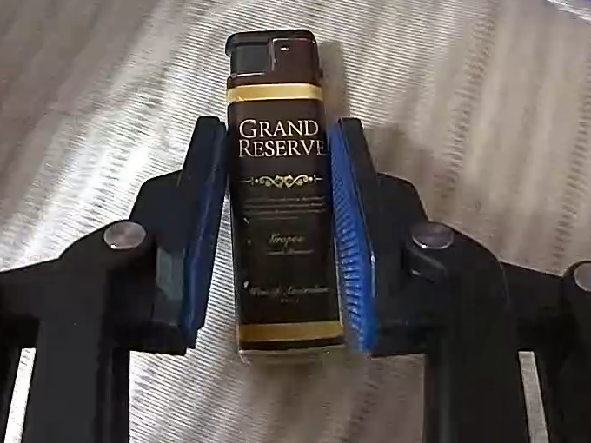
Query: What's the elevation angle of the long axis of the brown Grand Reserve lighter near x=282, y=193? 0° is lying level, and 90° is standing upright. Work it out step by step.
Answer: Ends: upper x=272, y=30; lower x=294, y=355
Axis, lower to upper (right, down, forward): (-0.07, -0.99, 0.12)
Up: (-0.09, -0.15, -0.98)
Result: 2 degrees
